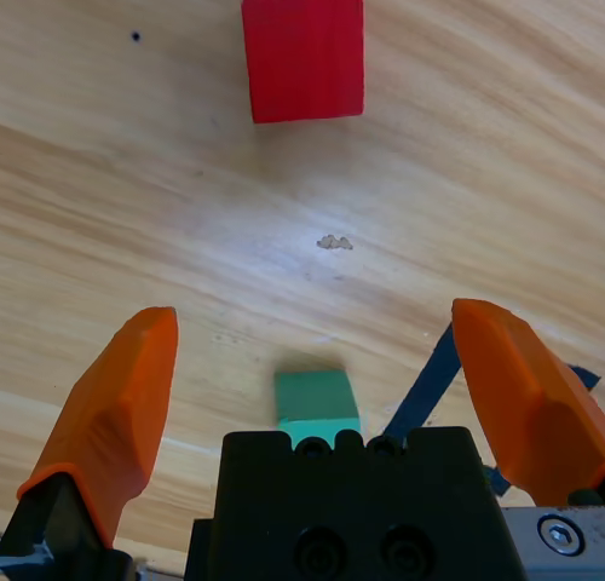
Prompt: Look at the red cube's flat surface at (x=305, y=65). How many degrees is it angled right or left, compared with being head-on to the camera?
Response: Right by 7 degrees

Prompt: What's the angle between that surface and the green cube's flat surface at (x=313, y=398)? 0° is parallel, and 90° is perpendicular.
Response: 89 degrees

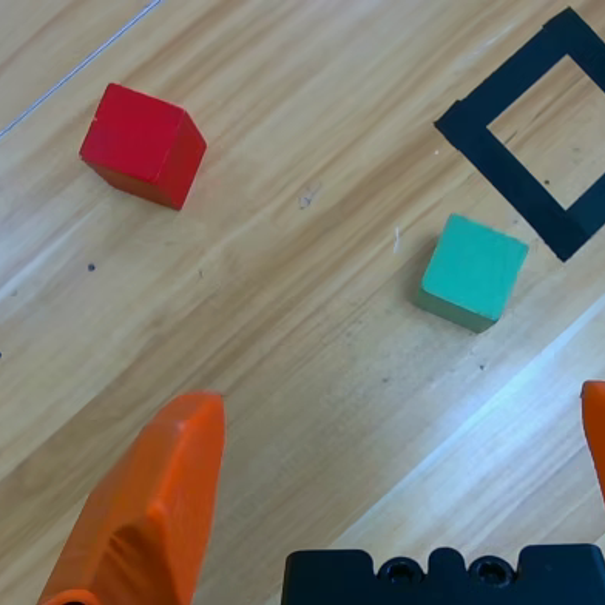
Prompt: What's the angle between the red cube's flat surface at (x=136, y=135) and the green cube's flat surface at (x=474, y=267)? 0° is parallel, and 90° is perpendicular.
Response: 2 degrees

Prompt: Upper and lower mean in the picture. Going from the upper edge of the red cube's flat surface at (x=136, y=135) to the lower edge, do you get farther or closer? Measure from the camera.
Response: Closer

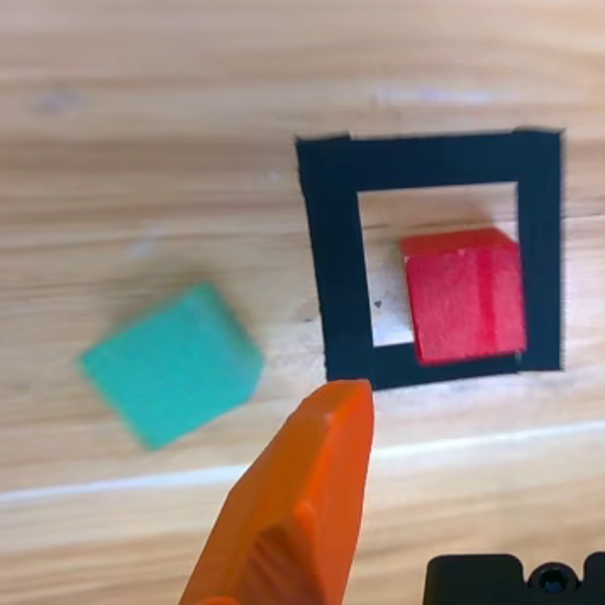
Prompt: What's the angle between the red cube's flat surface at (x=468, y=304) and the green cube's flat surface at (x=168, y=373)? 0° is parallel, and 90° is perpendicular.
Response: 2 degrees

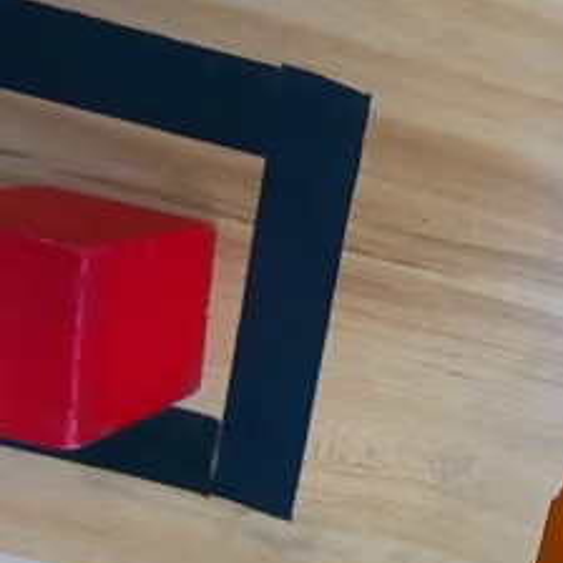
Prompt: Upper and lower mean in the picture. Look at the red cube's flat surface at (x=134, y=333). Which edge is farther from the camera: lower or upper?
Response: Lower

